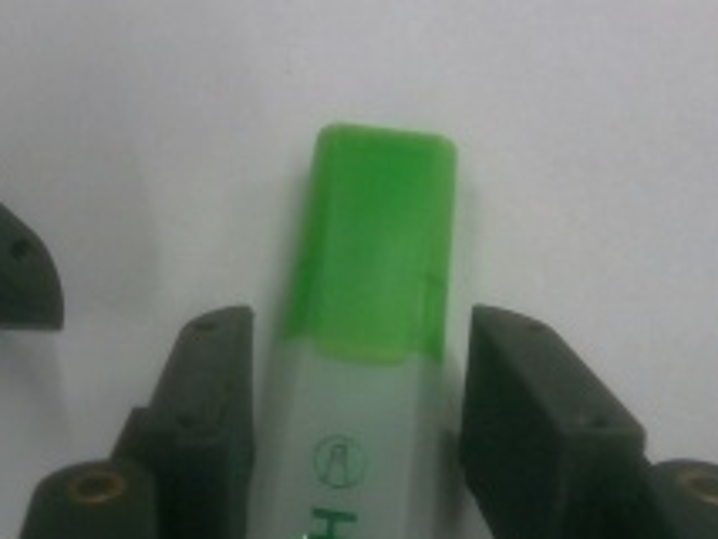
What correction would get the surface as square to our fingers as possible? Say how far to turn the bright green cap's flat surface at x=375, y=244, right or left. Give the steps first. Normal (right, down, forward): (0.08, -0.45, -0.89)
Fingers: (-0.09, -0.23, 0.97)
Result: 0 deg
